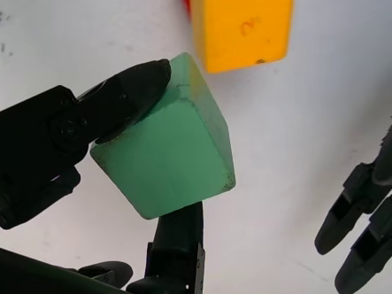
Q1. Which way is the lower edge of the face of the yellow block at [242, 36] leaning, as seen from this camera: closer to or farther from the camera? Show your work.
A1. Normal (right, down, forward): x=0.15, y=0.66, z=-0.73
Result: Farther

